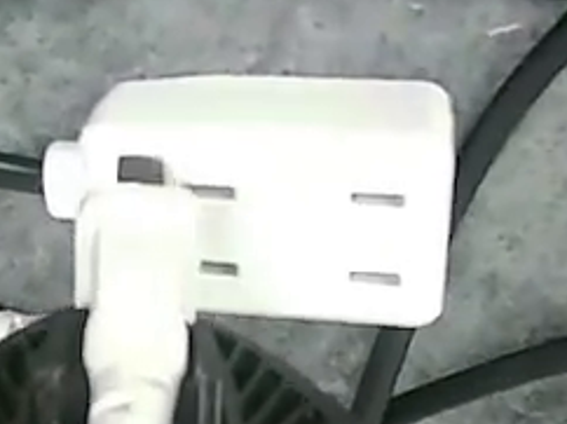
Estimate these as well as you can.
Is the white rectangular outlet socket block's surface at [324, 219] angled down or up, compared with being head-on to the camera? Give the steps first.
Normal (right, down, forward): [-0.04, 0.44, -0.90]
Result: down
